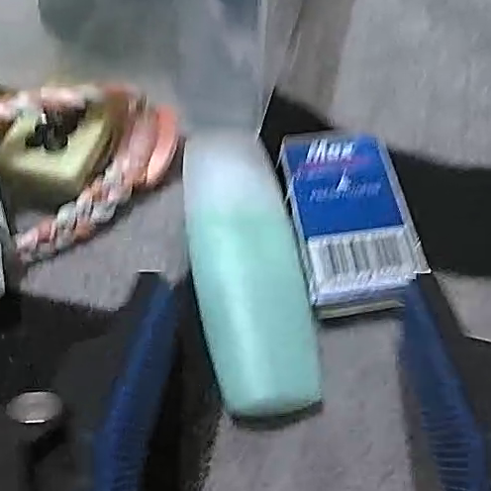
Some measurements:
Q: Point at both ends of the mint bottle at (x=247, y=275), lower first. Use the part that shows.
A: (x=274, y=421) and (x=223, y=129)
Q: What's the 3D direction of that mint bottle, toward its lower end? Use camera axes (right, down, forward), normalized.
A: [0.15, 0.86, -0.49]
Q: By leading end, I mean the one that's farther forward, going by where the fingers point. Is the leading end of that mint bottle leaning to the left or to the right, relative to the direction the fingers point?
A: To the left
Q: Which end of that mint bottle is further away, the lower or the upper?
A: The upper end
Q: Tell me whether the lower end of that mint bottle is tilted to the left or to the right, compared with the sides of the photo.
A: To the right
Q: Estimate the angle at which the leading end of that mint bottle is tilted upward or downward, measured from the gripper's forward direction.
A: 36° upward
